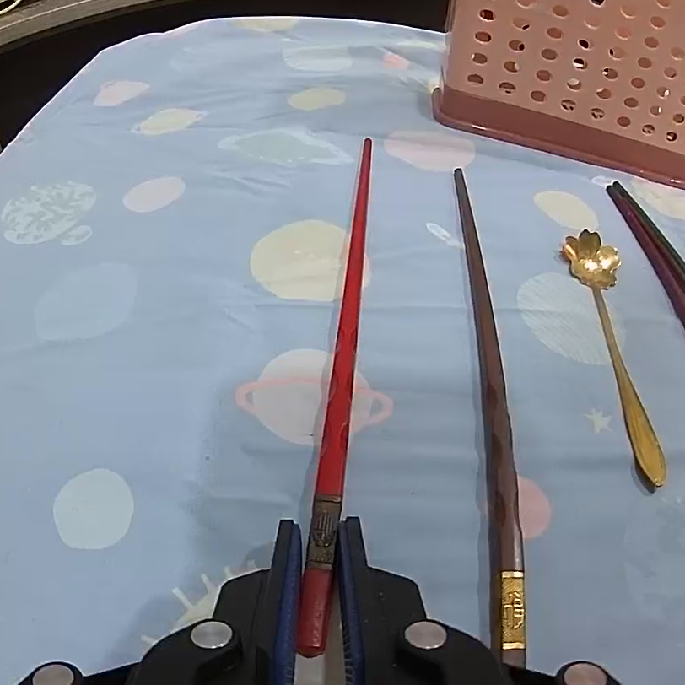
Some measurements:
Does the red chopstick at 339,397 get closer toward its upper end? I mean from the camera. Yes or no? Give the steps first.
Ends: upper 368,138; lower 307,656
Axis, lower to upper (right, down, forward): [0.09, -0.73, 0.68]
Result: no
